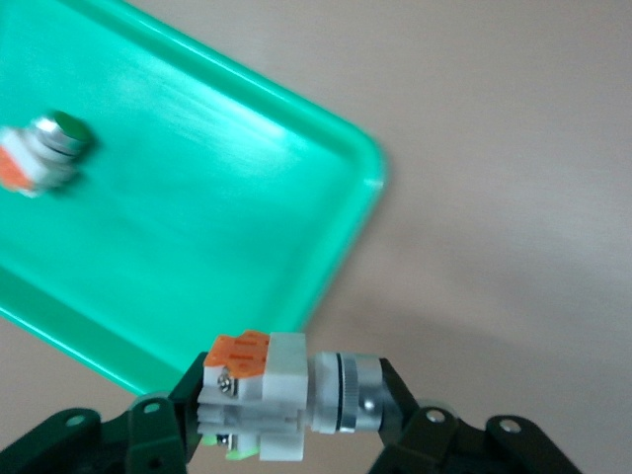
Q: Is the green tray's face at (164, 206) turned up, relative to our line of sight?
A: No.
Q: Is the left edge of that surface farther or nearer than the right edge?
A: Farther.
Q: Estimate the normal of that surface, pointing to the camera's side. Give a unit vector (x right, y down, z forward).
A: (-0.16, 0.20, -0.97)
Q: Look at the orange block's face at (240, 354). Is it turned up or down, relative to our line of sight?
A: Up.
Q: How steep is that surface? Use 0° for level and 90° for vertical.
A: 88°.
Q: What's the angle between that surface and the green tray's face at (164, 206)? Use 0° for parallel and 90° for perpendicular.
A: 88°.
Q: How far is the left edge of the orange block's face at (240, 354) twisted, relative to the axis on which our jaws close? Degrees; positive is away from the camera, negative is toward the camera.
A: -3
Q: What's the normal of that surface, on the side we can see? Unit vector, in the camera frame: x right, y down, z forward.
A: (0.04, -0.99, -0.16)
